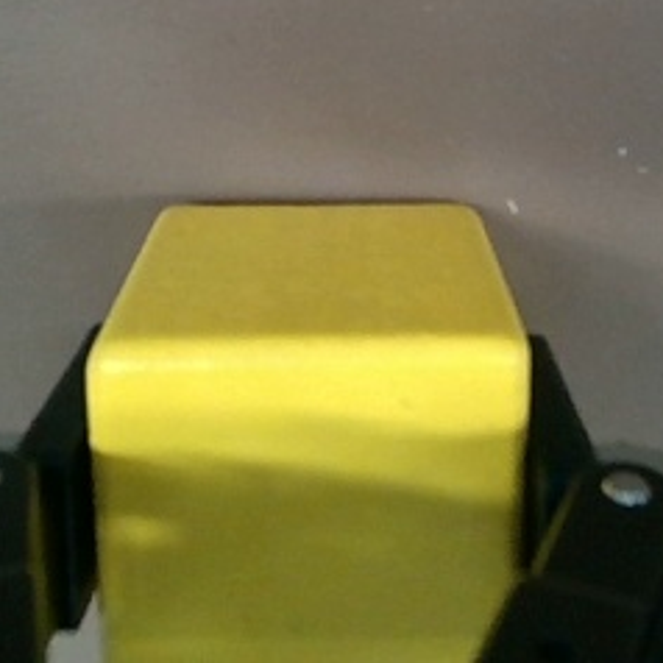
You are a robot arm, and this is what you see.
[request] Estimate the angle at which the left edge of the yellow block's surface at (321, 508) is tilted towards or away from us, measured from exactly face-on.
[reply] Away by 1 degree.
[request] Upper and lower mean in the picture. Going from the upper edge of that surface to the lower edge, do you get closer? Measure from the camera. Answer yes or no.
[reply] No.
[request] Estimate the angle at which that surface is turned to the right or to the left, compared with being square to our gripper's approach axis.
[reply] Right by 2 degrees.
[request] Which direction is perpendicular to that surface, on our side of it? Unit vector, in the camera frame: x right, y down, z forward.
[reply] x=-0.01, y=0.40, z=-0.92
